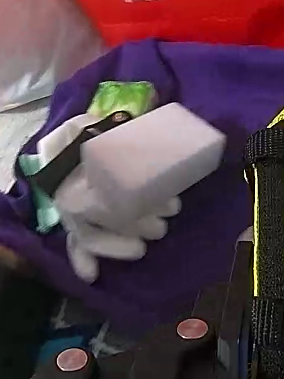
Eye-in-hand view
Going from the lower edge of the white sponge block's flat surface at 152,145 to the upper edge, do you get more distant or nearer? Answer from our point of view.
more distant
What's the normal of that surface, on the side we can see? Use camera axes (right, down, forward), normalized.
(0.06, -0.64, -0.77)
